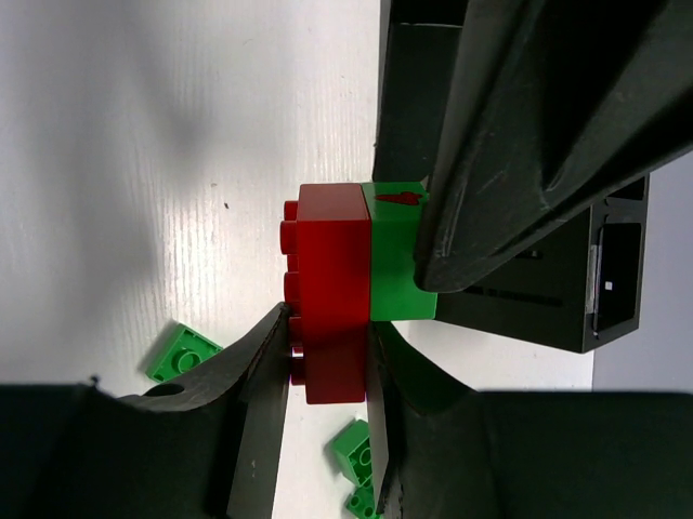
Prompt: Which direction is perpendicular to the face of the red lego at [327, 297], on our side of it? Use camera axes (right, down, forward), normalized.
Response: x=0.01, y=0.42, z=-0.91

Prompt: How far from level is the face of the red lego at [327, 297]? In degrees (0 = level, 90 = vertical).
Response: 43°.

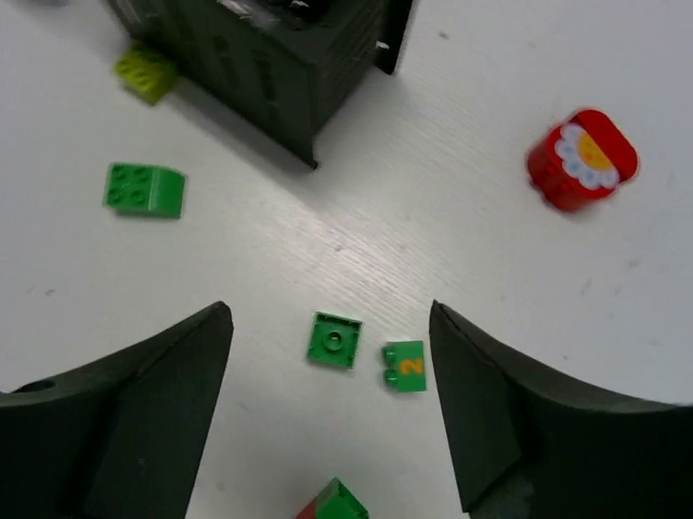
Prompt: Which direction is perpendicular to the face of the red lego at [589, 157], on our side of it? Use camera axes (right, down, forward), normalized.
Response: x=0.03, y=-0.17, z=-0.99

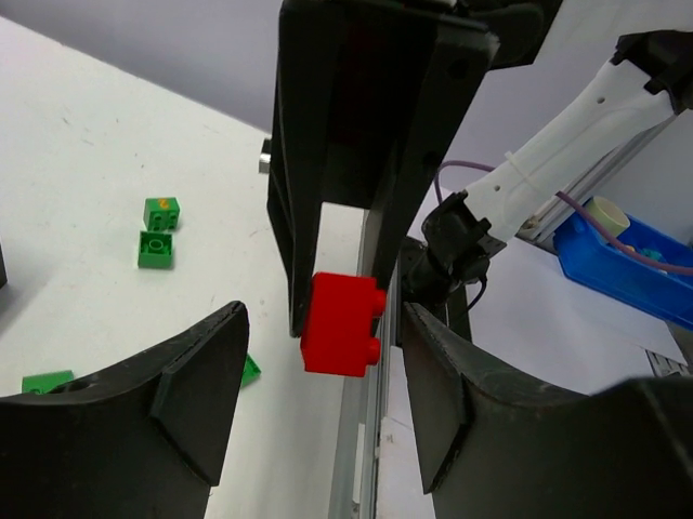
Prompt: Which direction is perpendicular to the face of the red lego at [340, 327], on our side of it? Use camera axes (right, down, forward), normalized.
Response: x=0.19, y=-0.11, z=-0.98

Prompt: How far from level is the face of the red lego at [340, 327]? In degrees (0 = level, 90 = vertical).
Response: 38°.

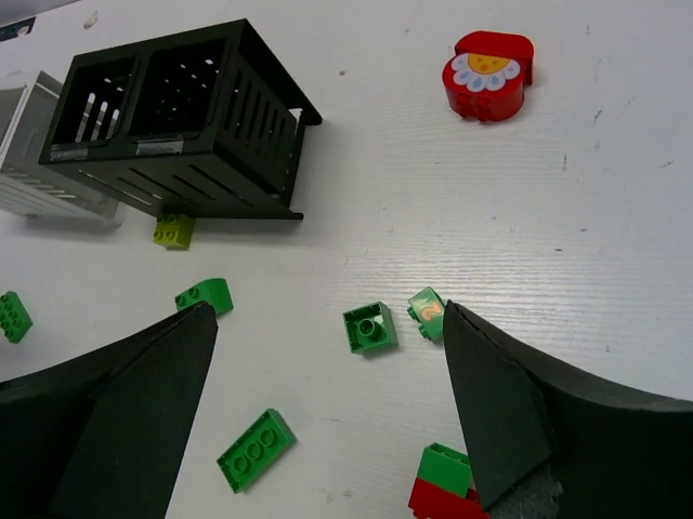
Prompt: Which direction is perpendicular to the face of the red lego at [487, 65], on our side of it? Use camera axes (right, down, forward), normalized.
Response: x=-0.37, y=-0.27, z=-0.89

